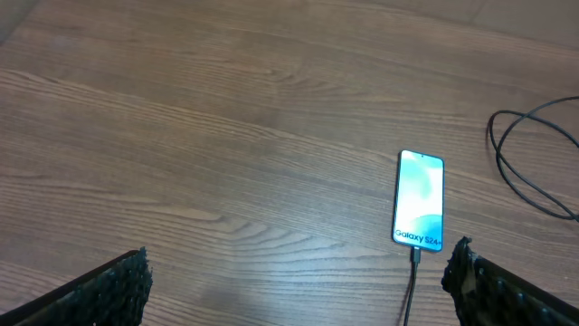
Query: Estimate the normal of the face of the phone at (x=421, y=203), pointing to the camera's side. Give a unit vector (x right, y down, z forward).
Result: (0.06, -0.39, -0.92)
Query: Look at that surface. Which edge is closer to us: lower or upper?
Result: lower
